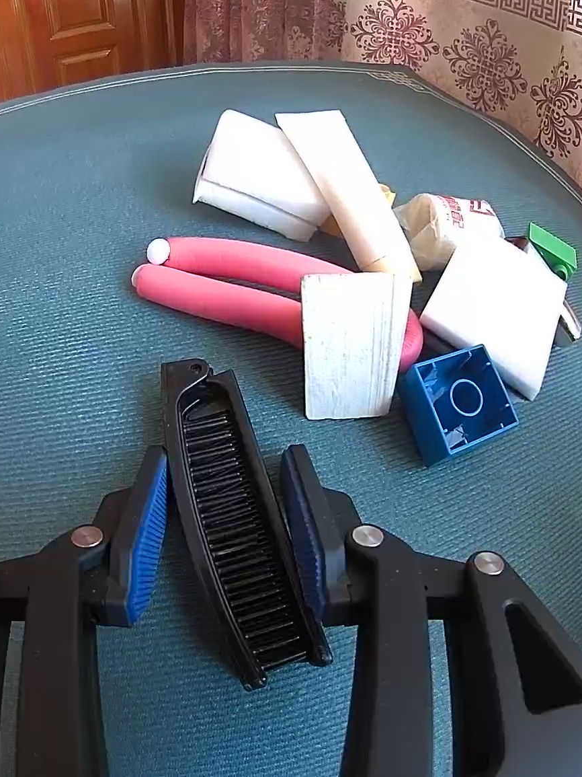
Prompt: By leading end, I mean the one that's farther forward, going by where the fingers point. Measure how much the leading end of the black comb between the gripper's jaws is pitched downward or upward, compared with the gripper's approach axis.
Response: Upward by 38 degrees.

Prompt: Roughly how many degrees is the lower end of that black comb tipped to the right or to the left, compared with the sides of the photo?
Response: To the right by 17 degrees.

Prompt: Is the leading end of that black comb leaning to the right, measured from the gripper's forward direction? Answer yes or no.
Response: No.

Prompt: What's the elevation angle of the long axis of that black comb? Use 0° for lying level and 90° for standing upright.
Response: 0 degrees.

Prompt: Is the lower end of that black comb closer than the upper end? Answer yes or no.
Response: Yes.

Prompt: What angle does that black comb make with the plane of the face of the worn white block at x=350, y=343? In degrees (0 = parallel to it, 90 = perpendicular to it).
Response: 67 degrees.

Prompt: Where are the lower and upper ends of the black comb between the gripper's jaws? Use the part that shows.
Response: x=281, y=681 and x=185, y=357

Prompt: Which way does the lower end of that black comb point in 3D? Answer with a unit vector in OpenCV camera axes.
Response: x=0.35, y=0.82, z=-0.46

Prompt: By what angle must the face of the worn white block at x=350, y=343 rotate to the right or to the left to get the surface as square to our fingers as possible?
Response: Turn it to the right by 5 degrees.

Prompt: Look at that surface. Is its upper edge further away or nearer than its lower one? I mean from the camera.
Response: Nearer.

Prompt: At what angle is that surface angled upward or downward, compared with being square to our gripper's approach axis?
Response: Downward by 25 degrees.

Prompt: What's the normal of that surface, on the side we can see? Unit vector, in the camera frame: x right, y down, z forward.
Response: x=0.04, y=0.71, z=-0.70

